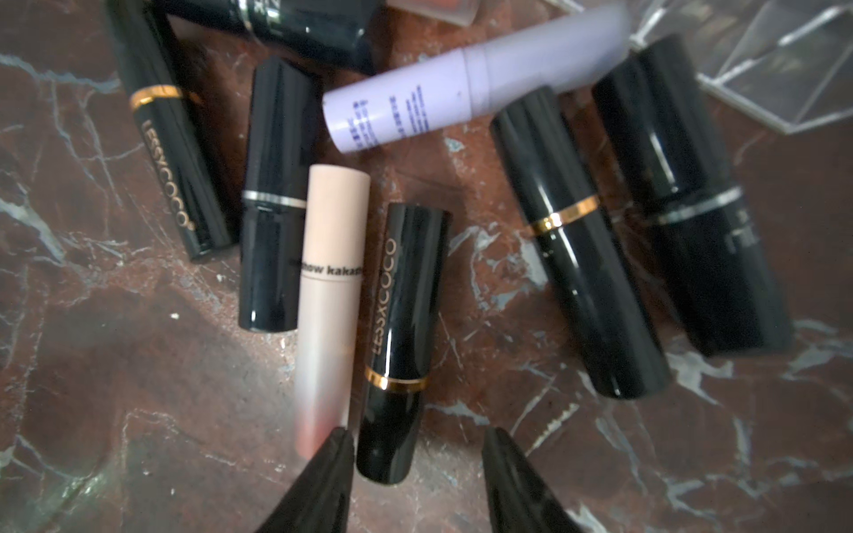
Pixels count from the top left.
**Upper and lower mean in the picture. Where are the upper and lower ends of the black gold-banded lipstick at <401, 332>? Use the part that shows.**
<417, 204> and <382, 484>

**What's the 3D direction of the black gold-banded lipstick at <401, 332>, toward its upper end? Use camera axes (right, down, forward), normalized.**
[0.14, -0.99, -0.06]

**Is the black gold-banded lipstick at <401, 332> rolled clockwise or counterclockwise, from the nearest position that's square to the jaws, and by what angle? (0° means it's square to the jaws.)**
8° clockwise.

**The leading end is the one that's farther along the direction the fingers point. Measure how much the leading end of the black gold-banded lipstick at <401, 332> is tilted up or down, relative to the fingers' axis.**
67° up.

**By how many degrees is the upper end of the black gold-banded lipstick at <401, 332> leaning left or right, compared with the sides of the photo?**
7° right.

